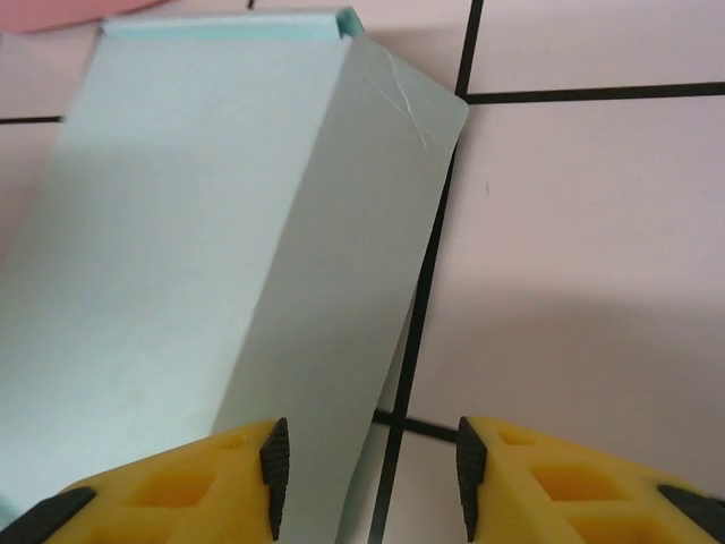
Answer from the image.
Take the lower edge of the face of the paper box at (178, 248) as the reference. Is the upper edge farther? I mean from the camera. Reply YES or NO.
YES
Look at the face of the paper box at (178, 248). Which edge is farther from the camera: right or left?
The left edge
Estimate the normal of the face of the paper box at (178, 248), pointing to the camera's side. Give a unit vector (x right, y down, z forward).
x=-0.37, y=-0.26, z=-0.89
